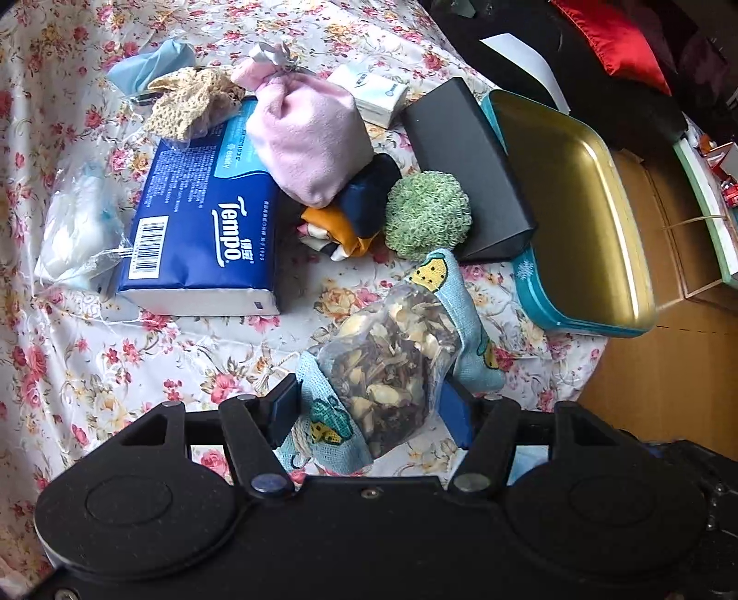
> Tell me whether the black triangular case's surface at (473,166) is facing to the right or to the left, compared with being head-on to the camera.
left
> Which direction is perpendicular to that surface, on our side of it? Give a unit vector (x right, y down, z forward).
[-0.64, -0.06, -0.77]
